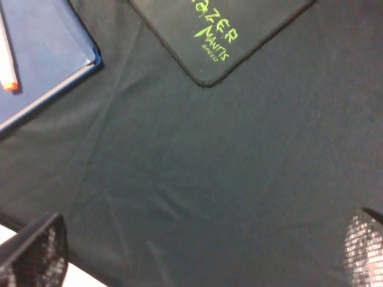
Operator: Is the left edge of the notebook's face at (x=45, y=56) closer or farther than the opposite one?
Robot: farther
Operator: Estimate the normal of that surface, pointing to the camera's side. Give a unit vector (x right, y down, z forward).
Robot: x=-0.11, y=-0.07, z=-0.99
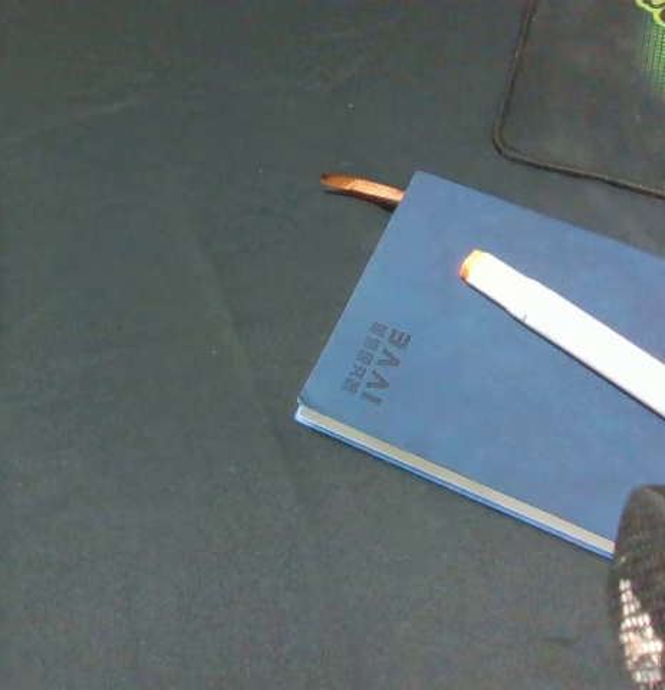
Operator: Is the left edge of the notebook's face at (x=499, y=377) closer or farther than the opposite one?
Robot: closer
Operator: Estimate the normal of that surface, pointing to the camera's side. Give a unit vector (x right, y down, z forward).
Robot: x=0.13, y=-0.52, z=-0.84
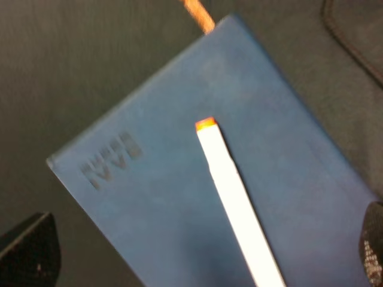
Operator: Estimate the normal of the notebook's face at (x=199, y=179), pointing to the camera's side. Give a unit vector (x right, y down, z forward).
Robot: x=-0.06, y=0.07, z=-1.00
